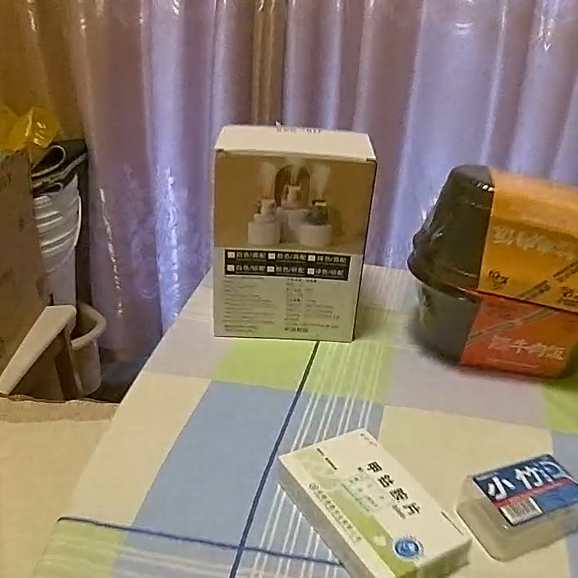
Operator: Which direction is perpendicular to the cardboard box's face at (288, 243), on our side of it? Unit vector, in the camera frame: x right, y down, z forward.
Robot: [-0.01, 0.43, -0.90]
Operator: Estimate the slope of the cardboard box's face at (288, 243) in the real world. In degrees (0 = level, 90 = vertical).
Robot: 90°
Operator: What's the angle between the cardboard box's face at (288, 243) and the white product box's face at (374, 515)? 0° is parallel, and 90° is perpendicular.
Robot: 89°
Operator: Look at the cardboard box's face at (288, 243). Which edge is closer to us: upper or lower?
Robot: The upper edge
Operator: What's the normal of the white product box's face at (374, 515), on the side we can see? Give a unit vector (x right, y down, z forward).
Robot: [0.05, -0.90, -0.44]
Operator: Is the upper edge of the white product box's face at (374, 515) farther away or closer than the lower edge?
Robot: Farther away
